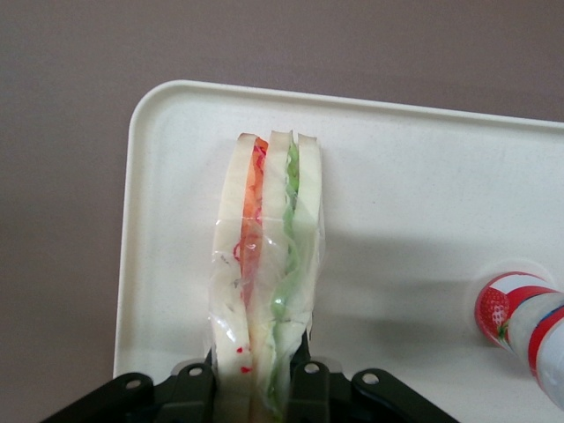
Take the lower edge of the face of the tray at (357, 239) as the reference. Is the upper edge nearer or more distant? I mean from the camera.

nearer

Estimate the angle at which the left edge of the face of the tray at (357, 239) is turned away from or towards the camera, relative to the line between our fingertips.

away by 3 deg

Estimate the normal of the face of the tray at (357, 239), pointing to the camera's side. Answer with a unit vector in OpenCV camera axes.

x=-0.06, y=0.09, z=-0.99

